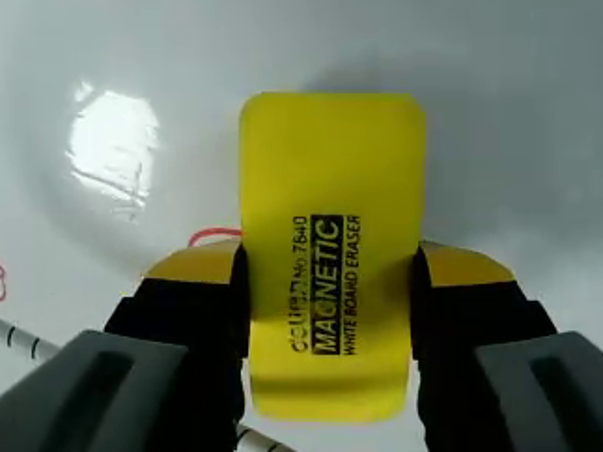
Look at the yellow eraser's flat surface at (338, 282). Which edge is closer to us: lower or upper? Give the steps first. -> Normal (right, down, forward): [-0.01, 0.30, -0.95]
Result: Upper
